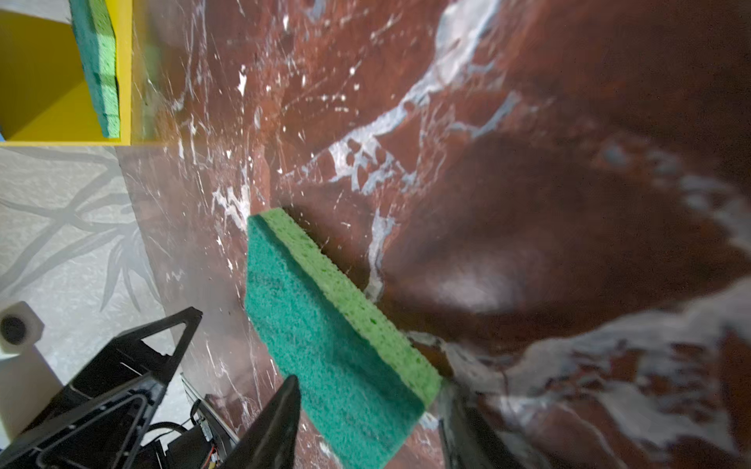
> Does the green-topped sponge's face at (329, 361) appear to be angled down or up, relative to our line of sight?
Down
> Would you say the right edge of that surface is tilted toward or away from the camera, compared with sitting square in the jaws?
Toward
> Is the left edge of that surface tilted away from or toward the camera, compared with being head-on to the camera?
Away
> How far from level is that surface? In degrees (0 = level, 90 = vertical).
1 degree
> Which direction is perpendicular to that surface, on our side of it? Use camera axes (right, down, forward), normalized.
x=-0.65, y=0.21, z=-0.73
